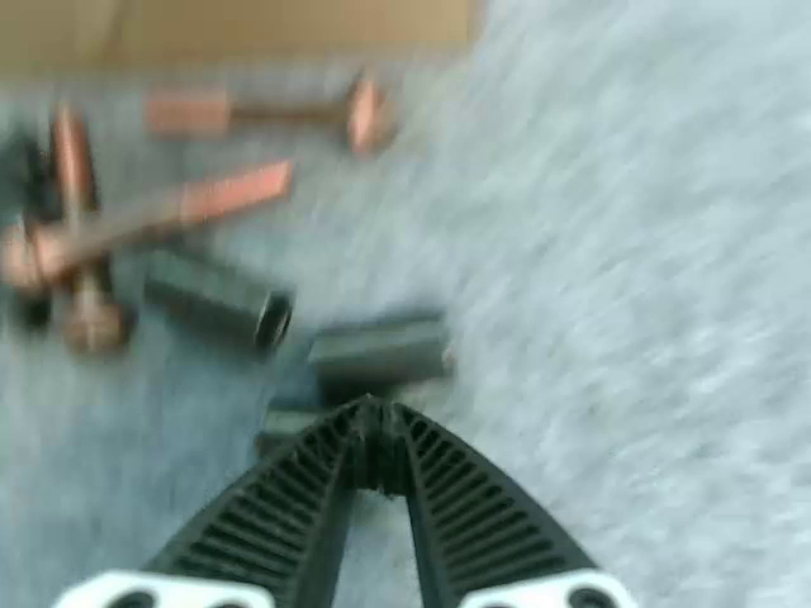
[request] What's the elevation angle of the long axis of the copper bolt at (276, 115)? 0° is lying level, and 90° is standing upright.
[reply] 8 degrees
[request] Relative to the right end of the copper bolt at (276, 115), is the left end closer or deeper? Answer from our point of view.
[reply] Deeper
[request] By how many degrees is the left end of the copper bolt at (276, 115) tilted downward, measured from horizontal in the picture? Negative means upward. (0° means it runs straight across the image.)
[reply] -1
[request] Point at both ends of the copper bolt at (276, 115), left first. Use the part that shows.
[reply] (144, 113) and (396, 117)
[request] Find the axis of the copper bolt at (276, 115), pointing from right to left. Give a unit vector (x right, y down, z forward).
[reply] x=-0.95, y=-0.10, z=0.30
